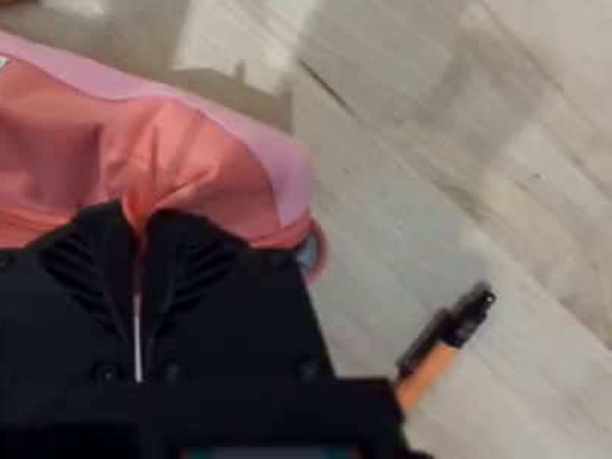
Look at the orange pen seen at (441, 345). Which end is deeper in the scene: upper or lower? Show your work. Ends: lower (393, 401); upper (489, 288)
Axis, upper to lower (right, down, forward): x=-0.49, y=0.80, z=0.36
Result: Lower.
